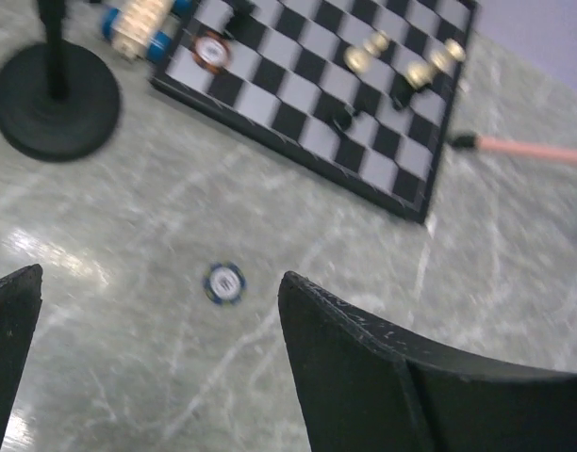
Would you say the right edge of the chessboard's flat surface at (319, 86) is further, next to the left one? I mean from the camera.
yes
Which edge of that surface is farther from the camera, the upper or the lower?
upper
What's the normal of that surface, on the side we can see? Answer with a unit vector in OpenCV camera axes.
(0.48, -0.19, -0.86)
